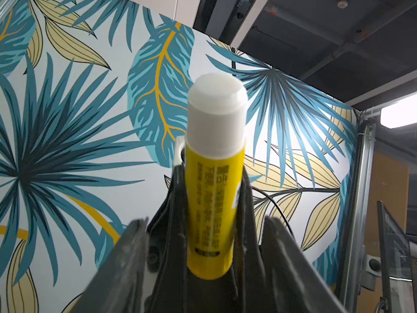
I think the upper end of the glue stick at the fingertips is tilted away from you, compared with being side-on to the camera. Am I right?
no
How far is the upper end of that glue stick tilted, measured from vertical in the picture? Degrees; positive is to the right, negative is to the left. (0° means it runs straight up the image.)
1
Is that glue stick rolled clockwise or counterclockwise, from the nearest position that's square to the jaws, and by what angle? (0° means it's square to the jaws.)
0 degrees
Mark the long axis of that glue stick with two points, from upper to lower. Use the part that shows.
x=216, y=72 and x=211, y=280
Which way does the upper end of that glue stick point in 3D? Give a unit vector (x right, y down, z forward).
x=0.01, y=-0.77, z=-0.64
